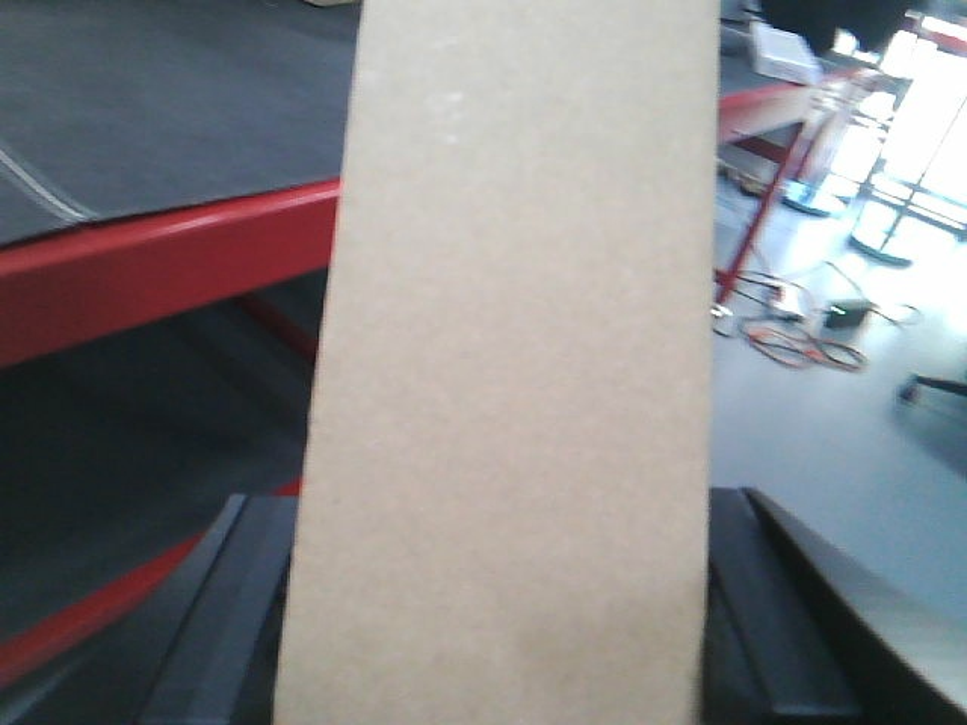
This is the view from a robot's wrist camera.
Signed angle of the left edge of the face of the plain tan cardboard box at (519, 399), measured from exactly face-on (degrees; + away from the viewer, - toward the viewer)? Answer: -4
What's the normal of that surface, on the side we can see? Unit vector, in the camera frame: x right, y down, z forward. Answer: x=0.03, y=-0.13, z=-0.99
